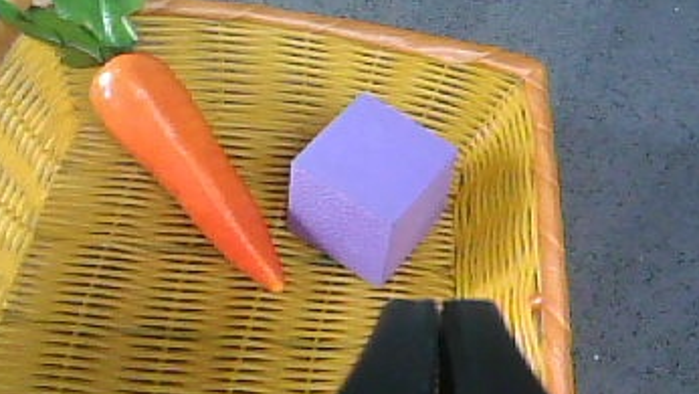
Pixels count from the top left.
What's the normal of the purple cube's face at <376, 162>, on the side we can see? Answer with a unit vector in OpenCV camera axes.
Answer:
(0.11, -0.56, -0.82)
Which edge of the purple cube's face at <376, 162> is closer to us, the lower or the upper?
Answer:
the lower edge
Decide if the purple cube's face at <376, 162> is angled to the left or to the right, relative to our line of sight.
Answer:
to the right
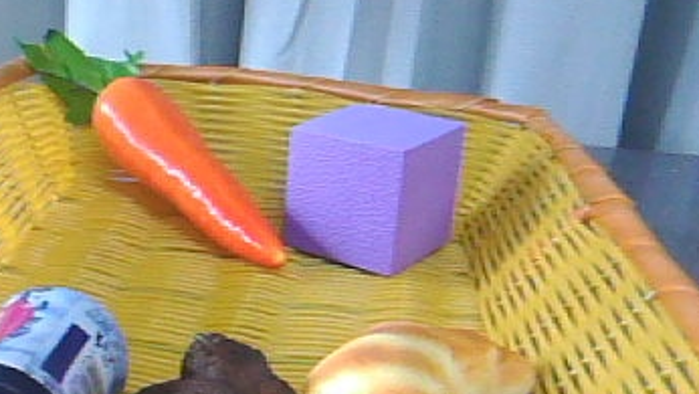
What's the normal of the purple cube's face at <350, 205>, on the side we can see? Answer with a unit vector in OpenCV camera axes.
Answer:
(-0.46, 0.28, -0.85)
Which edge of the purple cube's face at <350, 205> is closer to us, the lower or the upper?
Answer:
the upper edge
